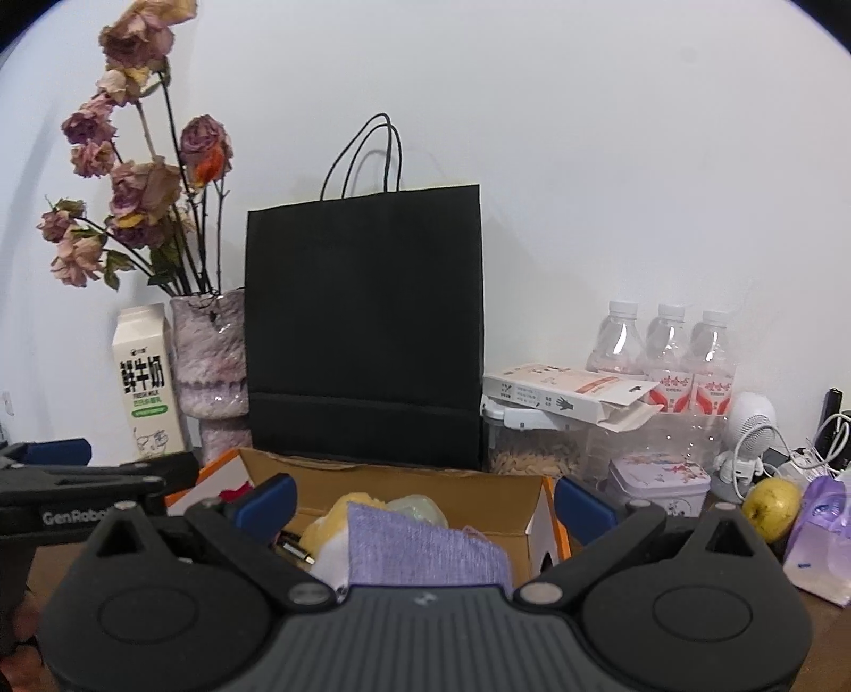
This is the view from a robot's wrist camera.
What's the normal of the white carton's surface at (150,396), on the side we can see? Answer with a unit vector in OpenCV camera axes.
x=0.45, y=0.13, z=-0.88
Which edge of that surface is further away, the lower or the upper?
The lower edge
